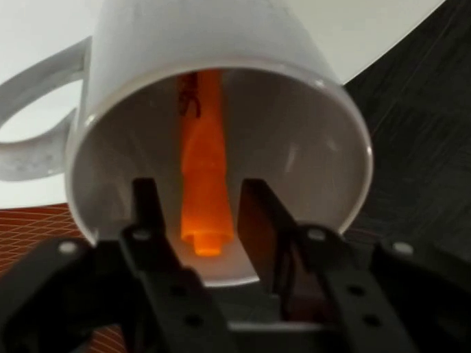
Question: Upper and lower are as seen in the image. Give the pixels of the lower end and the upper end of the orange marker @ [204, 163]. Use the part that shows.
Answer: [207, 256] and [202, 70]

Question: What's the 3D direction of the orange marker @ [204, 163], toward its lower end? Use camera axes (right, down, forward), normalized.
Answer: (0.04, 0.94, -0.33)

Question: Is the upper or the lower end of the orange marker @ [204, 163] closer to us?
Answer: lower

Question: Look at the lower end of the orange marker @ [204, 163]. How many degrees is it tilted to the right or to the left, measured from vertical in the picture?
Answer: 2° right

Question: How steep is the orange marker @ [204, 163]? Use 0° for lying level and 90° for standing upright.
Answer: 61°

